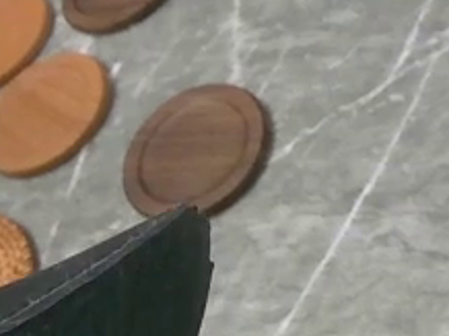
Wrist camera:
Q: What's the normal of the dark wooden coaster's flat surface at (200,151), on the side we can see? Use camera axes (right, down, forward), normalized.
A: (-0.50, -0.48, -0.72)
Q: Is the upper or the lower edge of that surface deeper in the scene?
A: The upper edge.
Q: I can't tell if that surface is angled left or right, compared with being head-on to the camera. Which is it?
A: Left.
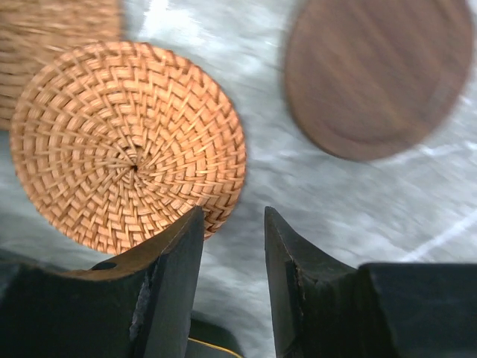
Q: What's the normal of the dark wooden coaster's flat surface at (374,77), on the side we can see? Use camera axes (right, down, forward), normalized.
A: (0.04, 0.29, -0.96)
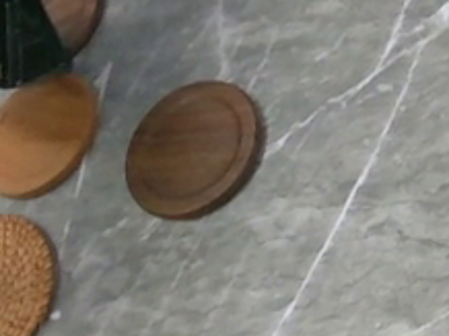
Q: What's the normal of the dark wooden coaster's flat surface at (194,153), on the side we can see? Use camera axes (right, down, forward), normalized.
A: (-0.51, -0.44, -0.74)
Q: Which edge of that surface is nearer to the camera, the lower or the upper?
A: The lower edge.
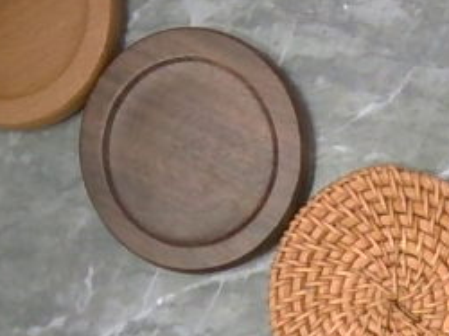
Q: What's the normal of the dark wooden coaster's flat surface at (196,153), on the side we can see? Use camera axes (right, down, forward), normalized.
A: (-0.41, -0.15, -0.90)
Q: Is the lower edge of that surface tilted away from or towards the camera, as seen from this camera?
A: Towards the camera.
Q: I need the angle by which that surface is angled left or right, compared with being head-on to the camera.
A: Left by 26°.
